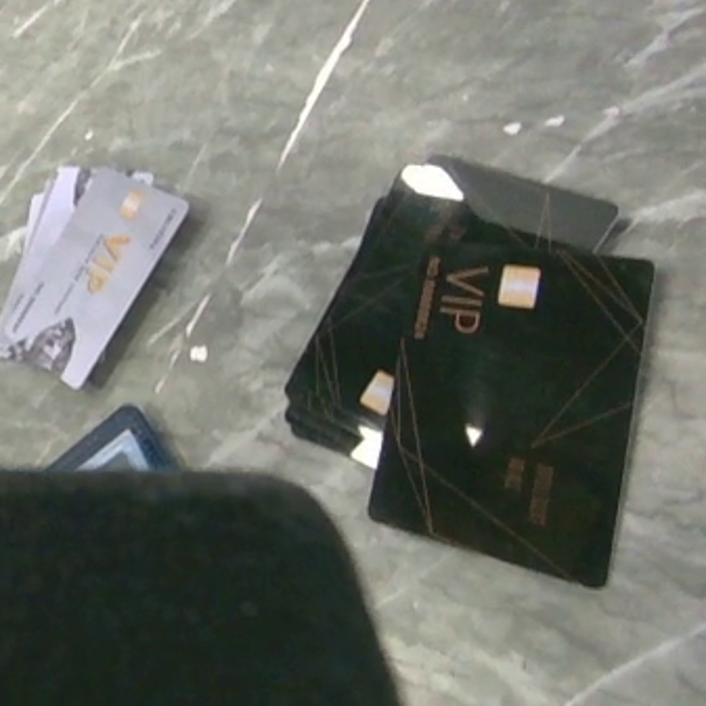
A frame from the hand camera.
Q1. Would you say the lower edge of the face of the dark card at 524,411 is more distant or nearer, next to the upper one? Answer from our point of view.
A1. Nearer

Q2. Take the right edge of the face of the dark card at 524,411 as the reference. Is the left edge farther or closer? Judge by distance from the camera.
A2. Farther

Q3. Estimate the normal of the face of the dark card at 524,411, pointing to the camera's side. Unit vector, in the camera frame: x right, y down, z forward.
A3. [-0.33, -0.25, -0.91]

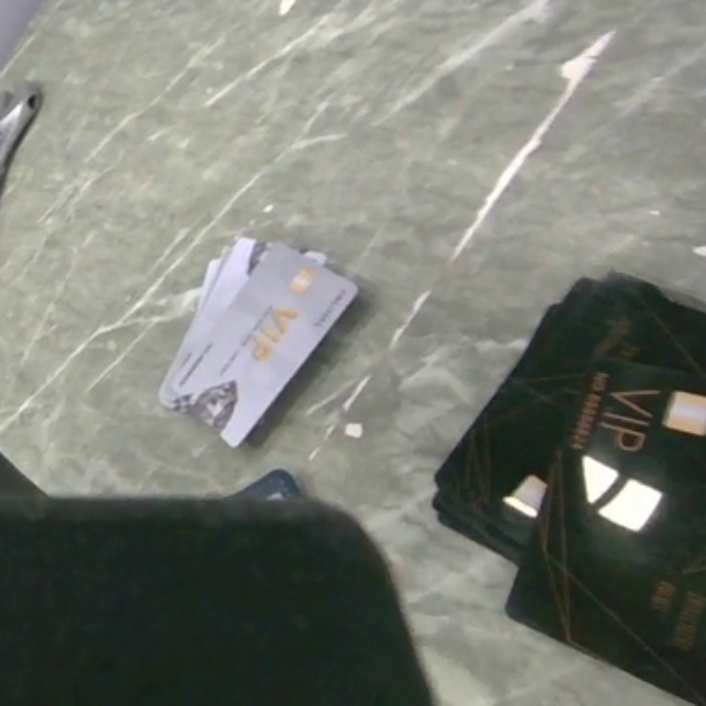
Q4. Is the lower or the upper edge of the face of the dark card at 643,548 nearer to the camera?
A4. Lower

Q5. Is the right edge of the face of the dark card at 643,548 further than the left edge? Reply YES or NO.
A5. NO

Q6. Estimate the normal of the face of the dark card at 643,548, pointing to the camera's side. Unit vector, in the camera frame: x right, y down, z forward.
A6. [-0.46, -0.31, -0.83]

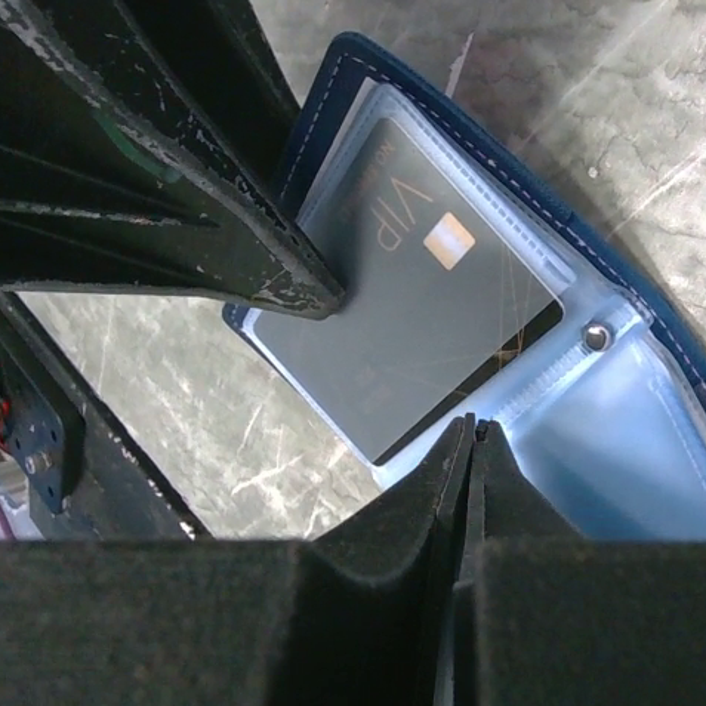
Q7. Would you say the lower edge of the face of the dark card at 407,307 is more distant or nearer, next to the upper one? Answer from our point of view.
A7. More distant

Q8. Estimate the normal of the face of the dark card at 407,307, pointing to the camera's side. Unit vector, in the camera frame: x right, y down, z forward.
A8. [-0.62, 0.36, -0.69]

